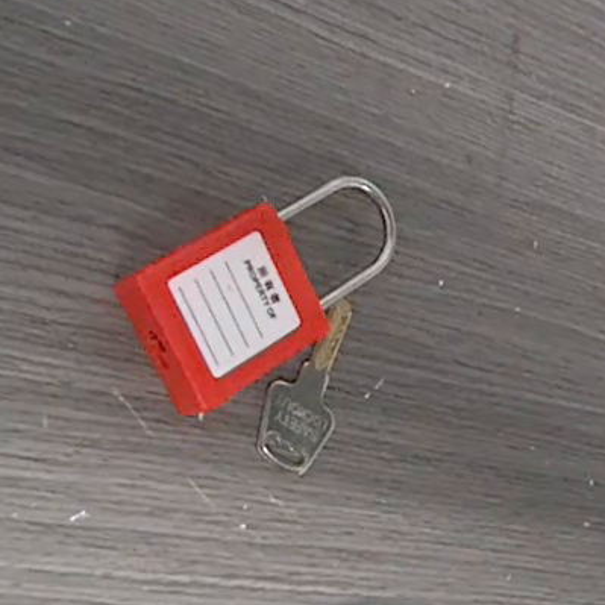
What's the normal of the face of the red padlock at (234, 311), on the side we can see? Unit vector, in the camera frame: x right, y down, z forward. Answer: [0.47, -0.13, -0.87]
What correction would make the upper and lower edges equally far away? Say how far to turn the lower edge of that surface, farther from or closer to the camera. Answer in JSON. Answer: {"turn": "farther", "degrees": 8}
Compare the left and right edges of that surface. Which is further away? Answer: The right edge.
